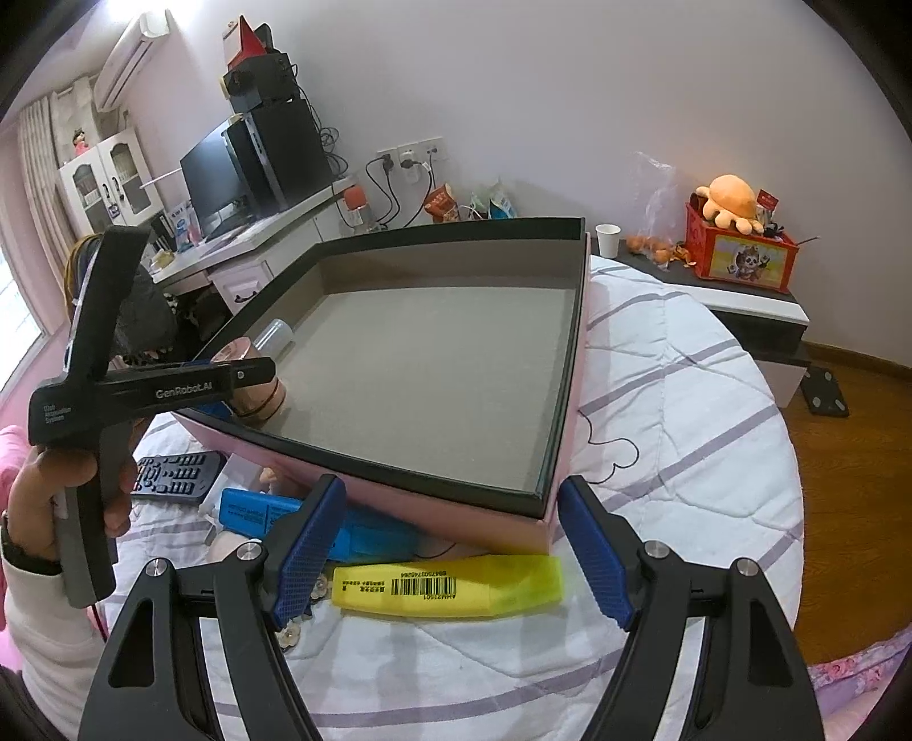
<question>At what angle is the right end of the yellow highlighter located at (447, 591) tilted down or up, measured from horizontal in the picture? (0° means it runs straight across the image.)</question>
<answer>up by 3°</answer>
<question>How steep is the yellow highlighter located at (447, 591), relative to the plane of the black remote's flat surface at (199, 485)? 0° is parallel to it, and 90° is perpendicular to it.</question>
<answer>3°</answer>
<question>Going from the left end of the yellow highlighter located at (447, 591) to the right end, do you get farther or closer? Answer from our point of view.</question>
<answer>closer</answer>
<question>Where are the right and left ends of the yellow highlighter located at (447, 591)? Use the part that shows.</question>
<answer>(564, 577) and (330, 590)</answer>
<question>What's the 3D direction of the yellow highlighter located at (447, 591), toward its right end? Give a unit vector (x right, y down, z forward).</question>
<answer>x=0.97, y=-0.20, z=-0.16</answer>
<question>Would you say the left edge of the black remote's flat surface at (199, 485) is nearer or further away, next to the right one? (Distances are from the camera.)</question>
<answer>further away</answer>
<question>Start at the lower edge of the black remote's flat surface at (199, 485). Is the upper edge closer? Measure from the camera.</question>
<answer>no</answer>
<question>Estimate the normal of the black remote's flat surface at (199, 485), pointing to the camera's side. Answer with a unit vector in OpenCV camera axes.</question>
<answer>x=-0.21, y=-0.74, z=-0.63</answer>
